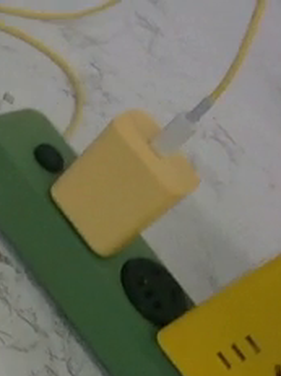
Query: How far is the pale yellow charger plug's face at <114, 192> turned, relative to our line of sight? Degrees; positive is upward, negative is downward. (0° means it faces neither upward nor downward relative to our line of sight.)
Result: -11
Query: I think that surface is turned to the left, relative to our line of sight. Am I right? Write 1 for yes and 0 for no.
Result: 1
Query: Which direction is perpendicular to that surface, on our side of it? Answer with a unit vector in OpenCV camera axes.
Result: [-0.40, 0.16, -0.90]
